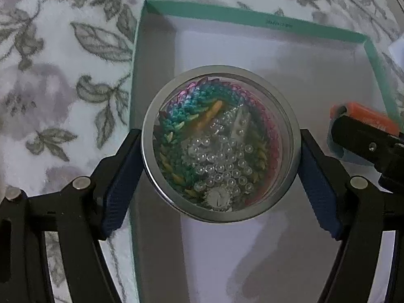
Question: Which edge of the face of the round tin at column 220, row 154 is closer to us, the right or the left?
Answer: The left edge.

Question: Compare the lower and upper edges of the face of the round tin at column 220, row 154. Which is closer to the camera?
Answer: The lower edge.

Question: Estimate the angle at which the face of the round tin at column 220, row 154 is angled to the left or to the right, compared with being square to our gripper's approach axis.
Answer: 15 degrees to the right.

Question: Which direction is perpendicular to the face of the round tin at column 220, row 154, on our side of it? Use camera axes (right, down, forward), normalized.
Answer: [0.15, -0.14, -0.98]

